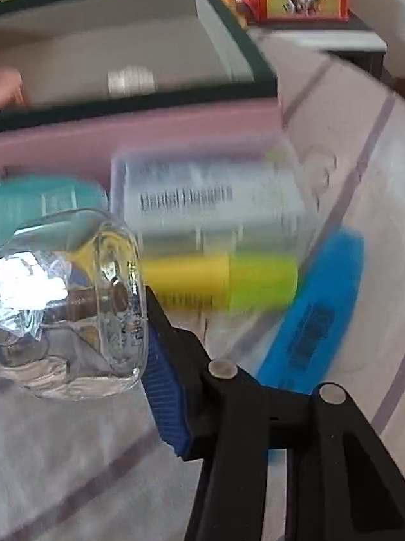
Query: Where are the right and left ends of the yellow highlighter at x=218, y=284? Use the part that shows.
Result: x=297, y=285 and x=139, y=280
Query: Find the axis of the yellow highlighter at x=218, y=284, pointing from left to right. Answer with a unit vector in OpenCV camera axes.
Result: x=1.00, y=0.05, z=0.05
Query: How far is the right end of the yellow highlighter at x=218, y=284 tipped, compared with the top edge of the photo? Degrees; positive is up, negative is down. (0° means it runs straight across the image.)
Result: -2
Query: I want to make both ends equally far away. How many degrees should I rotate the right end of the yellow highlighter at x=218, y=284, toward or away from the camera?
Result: turn it toward the camera by 6 degrees
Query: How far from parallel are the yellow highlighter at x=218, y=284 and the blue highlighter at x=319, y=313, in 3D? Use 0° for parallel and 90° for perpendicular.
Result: 62 degrees
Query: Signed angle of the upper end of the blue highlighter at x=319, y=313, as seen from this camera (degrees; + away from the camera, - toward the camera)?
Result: 31
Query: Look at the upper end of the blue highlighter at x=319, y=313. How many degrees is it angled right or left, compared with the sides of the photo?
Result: right by 23 degrees
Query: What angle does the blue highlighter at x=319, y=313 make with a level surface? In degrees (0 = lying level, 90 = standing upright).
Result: 2 degrees
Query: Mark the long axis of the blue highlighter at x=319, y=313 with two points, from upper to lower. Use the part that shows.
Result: x=349, y=230 and x=280, y=393
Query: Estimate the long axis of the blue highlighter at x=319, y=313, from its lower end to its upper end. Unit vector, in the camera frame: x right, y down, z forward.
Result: x=0.49, y=-0.74, z=0.46
